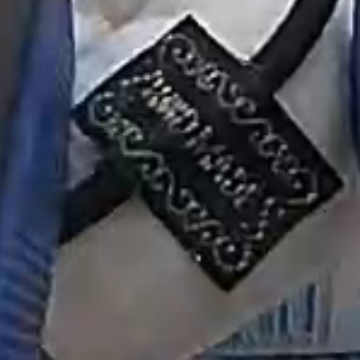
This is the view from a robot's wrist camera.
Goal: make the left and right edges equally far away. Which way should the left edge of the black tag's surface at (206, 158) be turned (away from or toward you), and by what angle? Turn it away from me by 7 degrees.
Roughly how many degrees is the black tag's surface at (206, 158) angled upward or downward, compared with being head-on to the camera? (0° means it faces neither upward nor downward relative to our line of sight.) Down by 1 degree.
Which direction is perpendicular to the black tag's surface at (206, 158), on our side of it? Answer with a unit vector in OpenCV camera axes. [0.10, 0.03, -0.99]
